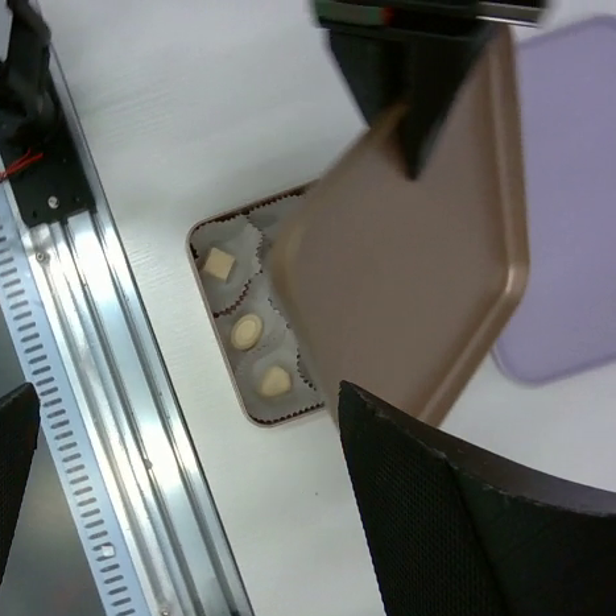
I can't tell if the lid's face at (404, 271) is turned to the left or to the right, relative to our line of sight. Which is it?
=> right
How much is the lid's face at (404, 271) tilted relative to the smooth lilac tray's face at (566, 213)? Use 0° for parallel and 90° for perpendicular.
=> 44 degrees
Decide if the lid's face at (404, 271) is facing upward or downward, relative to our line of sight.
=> down
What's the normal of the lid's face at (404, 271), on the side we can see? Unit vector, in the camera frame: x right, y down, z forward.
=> (0.76, 0.24, -0.60)
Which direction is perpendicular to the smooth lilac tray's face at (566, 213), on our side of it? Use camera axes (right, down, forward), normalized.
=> (0.18, -0.05, -0.98)
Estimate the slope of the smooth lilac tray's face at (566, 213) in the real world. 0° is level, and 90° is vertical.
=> 0 degrees
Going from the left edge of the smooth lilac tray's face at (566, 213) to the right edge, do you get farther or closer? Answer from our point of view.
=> farther
